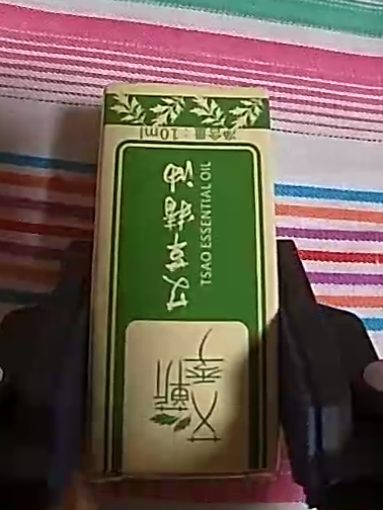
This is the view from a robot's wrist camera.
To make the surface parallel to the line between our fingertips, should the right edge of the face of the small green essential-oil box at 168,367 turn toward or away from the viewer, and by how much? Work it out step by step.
Normal (right, down, forward): [0.04, -0.15, -0.99]
Line between the fingertips: [1.00, 0.00, 0.02]
Result: turn it 1° toward the viewer

